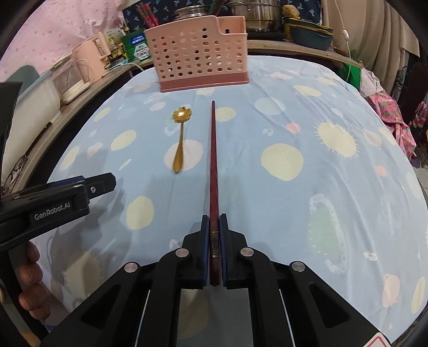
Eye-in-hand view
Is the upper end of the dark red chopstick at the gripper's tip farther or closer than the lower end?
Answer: Farther
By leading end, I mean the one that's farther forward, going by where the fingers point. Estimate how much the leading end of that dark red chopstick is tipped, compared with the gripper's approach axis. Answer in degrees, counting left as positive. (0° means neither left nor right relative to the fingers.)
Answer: 1
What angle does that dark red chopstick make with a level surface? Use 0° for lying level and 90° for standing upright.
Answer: 4 degrees
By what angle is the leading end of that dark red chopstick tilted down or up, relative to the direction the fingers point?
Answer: 36 degrees up
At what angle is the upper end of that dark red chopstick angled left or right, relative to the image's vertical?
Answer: 1 degree left
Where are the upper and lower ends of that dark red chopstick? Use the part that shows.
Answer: (213, 100) and (215, 286)
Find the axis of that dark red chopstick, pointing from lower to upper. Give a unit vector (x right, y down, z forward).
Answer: [-0.01, -0.75, 0.66]
